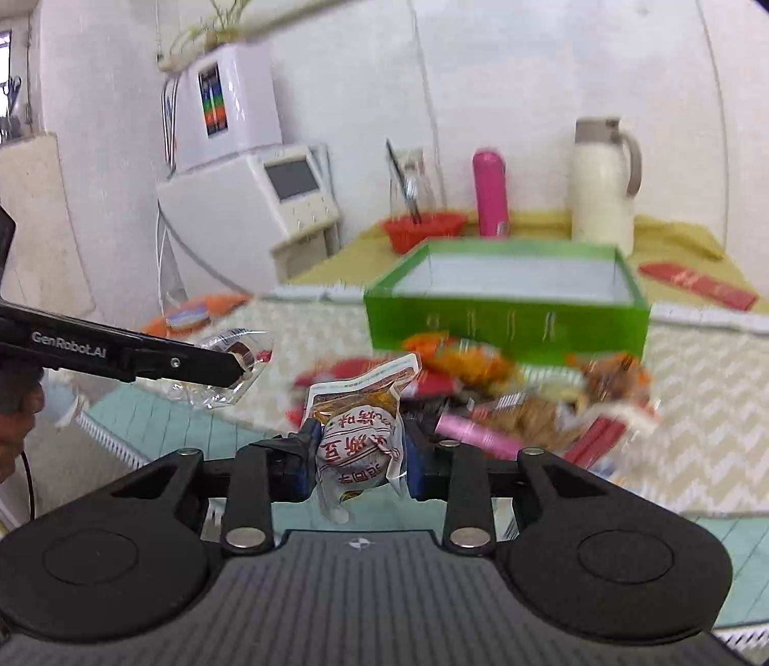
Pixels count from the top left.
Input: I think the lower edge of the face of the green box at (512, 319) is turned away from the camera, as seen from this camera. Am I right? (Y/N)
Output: Y
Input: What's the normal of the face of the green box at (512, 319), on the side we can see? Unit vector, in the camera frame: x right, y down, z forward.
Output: (-0.39, 0.47, -0.79)
